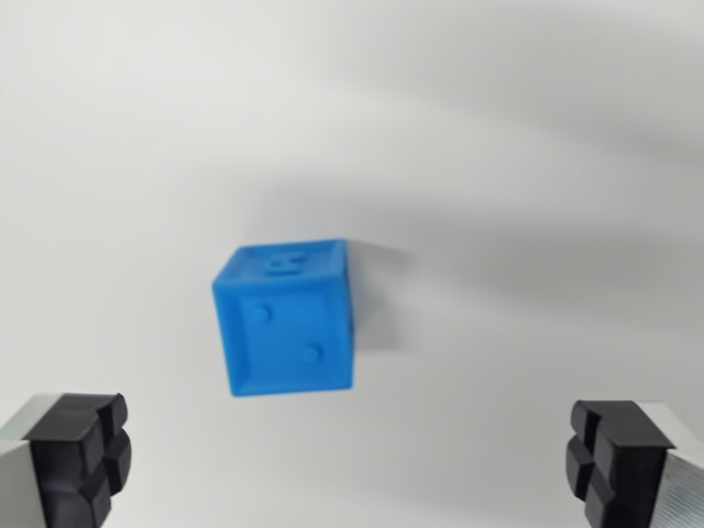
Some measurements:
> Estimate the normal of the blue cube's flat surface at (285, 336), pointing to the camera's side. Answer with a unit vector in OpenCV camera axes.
x=-0.03, y=0.27, z=-0.96
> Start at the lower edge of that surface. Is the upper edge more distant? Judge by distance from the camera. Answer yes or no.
No
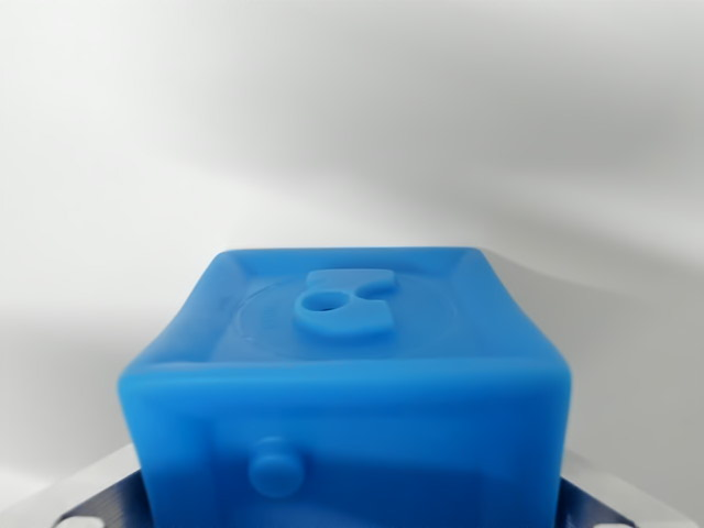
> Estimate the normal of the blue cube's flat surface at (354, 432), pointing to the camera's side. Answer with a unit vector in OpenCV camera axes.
x=0.00, y=0.40, z=-0.92
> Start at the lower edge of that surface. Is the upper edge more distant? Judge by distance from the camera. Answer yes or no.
No
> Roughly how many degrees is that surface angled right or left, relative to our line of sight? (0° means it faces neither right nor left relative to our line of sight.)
0°
